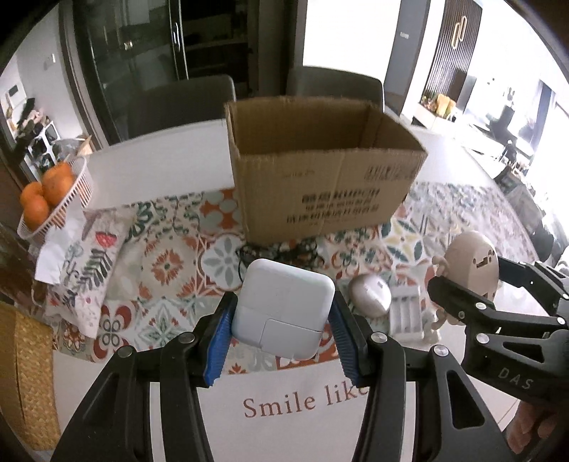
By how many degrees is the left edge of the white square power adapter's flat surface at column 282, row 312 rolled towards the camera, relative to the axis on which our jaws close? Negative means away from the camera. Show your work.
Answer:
Normal (right, down, forward): [-0.02, -0.32, -0.95]
Line between the fingertips: [1.00, 0.01, 0.02]
Result: -3
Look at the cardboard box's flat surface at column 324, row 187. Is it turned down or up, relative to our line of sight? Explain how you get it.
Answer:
Normal (right, down, forward): [0.22, 0.81, -0.54]
Result: Down
